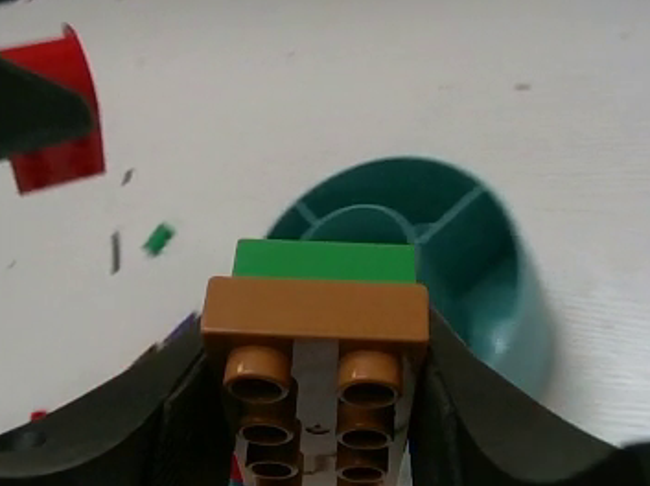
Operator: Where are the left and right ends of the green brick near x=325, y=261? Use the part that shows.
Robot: x=233, y=257 and x=415, y=265
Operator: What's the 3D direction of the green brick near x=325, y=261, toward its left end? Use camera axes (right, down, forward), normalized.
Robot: x=-1.00, y=-0.04, z=0.04
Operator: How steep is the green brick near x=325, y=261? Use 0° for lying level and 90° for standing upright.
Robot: 24 deg
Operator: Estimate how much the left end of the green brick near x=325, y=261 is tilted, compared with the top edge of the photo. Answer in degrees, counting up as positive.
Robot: 2
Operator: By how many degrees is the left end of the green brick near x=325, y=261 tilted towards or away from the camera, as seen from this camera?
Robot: Away from the camera by 2 deg
